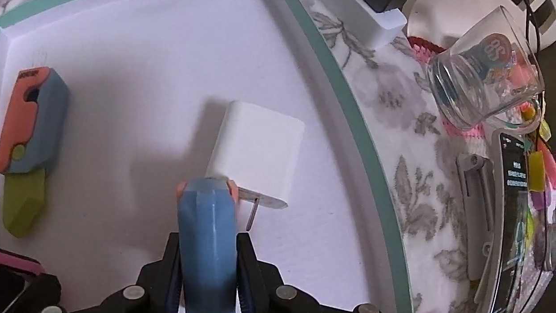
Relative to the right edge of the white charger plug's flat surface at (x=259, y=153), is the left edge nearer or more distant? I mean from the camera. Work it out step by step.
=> Normal (right, down, forward): [0.28, -0.28, -0.92]
Result: Nearer.
